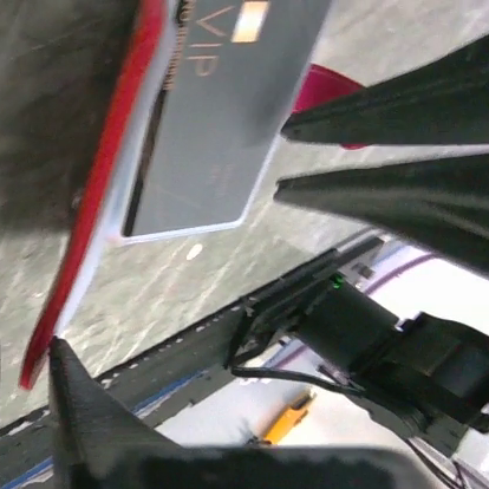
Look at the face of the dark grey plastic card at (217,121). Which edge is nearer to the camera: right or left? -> left
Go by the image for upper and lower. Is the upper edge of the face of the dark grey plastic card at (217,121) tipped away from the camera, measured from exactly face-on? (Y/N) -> N
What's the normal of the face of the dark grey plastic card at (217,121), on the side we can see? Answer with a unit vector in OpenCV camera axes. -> (0.63, 0.59, -0.51)
